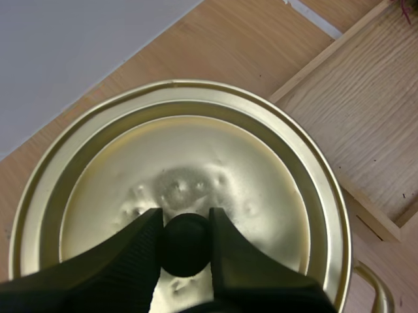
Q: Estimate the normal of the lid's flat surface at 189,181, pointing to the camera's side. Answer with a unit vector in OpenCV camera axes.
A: [-0.01, -0.12, -0.99]
